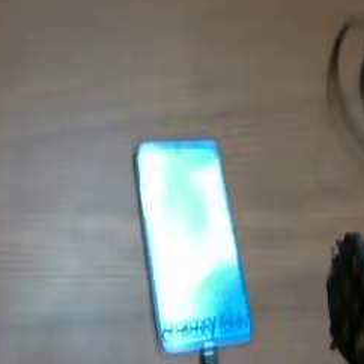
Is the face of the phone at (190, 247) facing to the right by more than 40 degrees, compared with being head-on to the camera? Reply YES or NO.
NO
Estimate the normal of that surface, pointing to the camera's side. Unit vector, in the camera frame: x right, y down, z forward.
(0.33, -0.23, -0.92)
